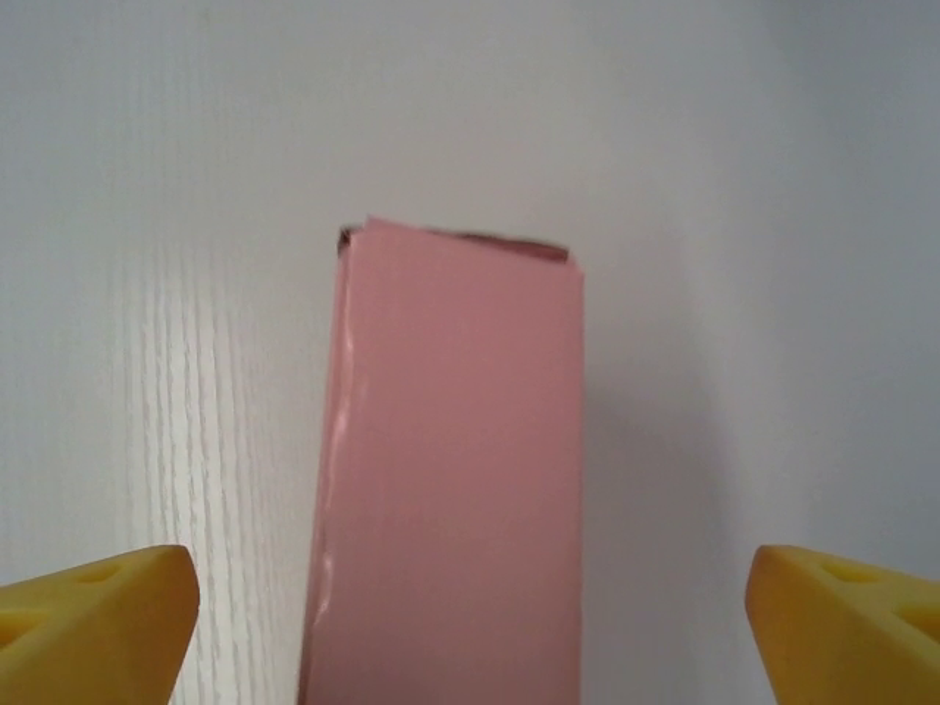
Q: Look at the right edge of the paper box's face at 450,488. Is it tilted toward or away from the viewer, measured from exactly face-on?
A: away
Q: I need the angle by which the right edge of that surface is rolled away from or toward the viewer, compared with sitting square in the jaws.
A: 13° away
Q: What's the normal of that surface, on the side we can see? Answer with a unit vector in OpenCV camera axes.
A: x=0.21, y=-0.22, z=-0.95
